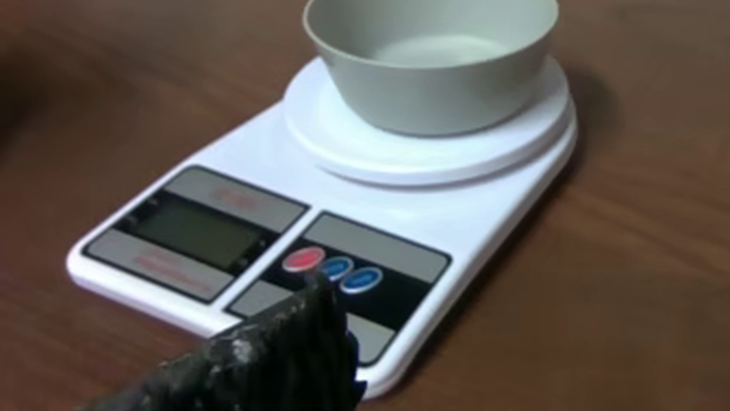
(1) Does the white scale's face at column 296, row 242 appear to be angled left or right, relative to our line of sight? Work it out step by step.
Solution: Normal (right, down, forward): (-0.22, -0.69, -0.69)
Result: left
